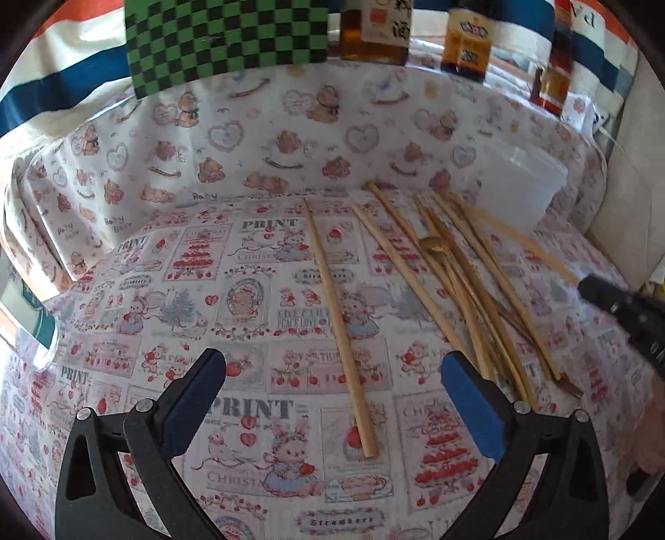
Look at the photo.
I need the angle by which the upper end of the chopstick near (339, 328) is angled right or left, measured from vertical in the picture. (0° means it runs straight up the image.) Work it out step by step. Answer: Ends: upper (304, 198); lower (374, 456)
Result: Left by 15°
